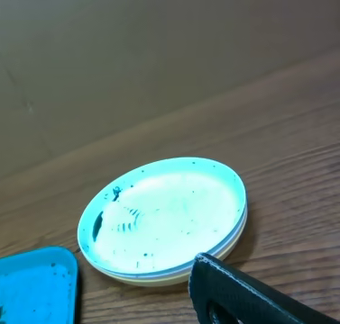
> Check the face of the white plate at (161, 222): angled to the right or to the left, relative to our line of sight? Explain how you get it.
Normal (right, down, forward): (-0.32, -0.79, -0.52)
Result: Left.
